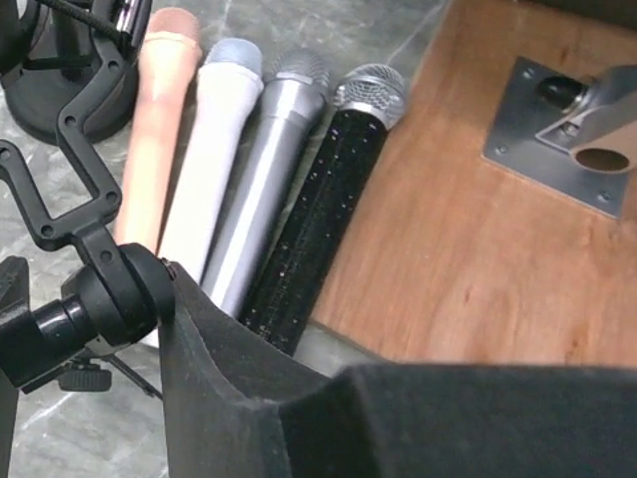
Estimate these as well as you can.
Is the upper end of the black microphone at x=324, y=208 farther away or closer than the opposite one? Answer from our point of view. farther away
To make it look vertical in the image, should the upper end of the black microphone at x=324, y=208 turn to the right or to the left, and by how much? turn it 23 deg to the left
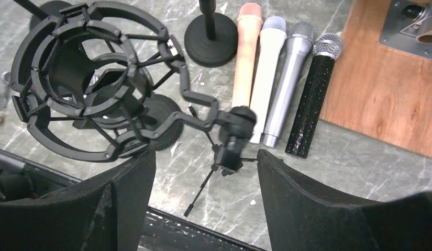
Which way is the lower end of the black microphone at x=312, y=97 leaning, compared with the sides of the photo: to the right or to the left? to the left
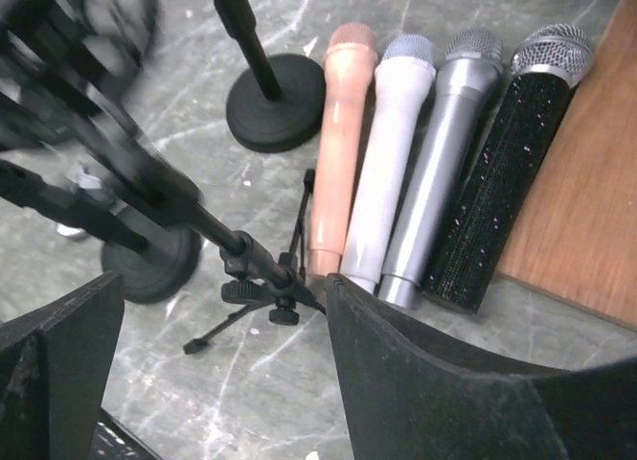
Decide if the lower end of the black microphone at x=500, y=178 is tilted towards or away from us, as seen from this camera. towards us
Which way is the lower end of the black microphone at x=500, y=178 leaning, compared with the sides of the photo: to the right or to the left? to the left
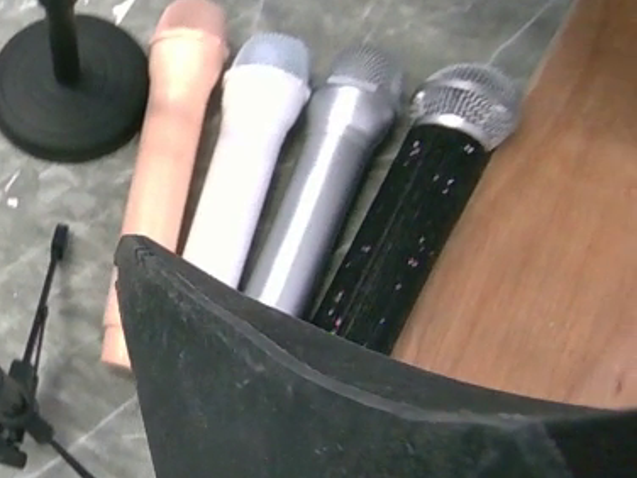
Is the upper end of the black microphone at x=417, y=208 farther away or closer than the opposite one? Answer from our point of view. farther away
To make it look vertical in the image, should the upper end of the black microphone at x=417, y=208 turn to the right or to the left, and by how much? turn it 27 deg to the left
